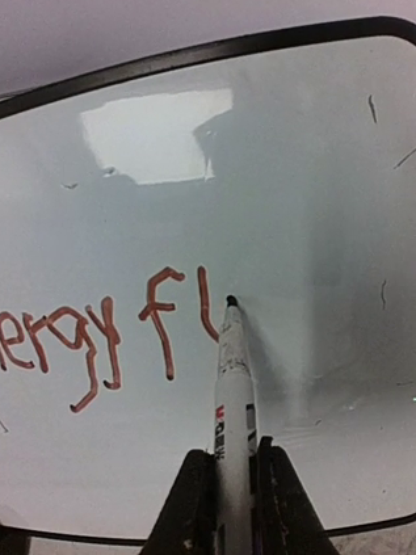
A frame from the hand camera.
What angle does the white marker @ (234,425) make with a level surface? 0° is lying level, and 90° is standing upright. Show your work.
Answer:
Ends: lower (235,554); upper (233,297)
Axis, upper to lower (right, down, forward): x=-0.05, y=0.38, z=-0.92
Up: x=-0.25, y=-0.56, z=-0.79
Result: 32 degrees.
